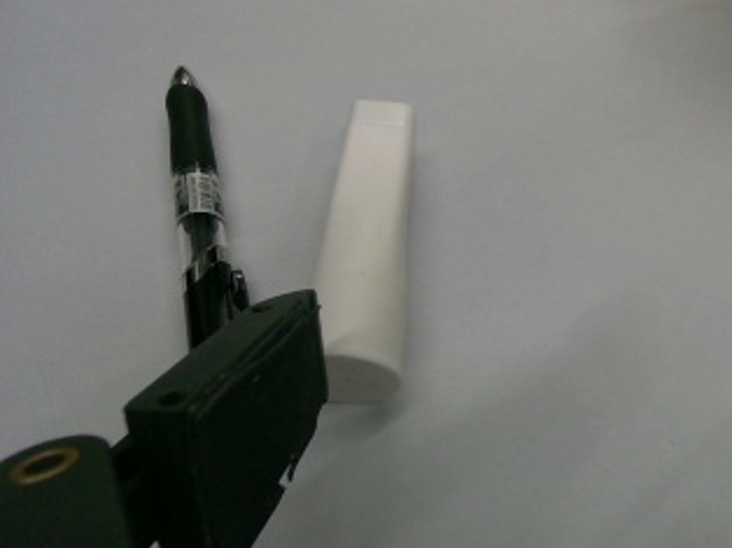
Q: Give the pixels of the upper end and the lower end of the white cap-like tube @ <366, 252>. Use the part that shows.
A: <378, 99> and <355, 402>
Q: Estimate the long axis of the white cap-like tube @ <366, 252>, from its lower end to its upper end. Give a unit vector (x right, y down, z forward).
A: x=0.06, y=-0.81, z=0.58
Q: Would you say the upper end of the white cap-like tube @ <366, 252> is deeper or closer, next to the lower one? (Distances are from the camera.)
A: deeper
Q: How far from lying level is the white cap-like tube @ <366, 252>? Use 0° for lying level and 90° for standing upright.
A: 1 degree
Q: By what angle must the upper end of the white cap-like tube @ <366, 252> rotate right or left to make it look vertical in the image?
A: turn it 4 degrees left
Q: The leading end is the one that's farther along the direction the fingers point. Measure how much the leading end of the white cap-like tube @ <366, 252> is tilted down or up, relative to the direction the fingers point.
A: 38 degrees up
